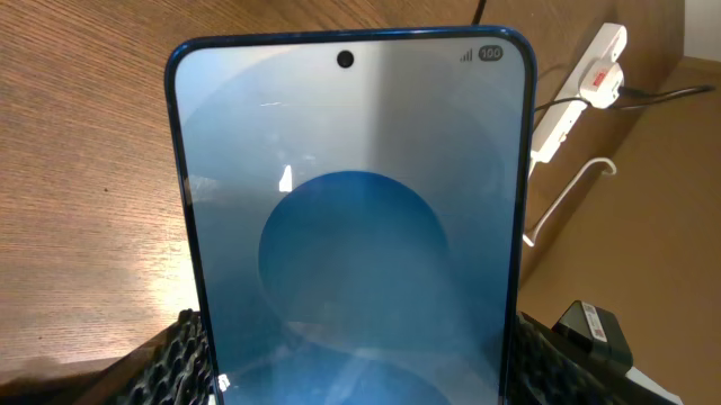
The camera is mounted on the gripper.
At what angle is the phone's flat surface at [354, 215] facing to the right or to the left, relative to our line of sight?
to the left by 2 degrees
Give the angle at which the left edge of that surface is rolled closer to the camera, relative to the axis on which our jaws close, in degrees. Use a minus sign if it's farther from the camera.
-1
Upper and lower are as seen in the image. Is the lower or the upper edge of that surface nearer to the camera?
the upper edge
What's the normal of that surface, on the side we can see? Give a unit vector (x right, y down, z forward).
(-0.02, 0.25, -0.97)
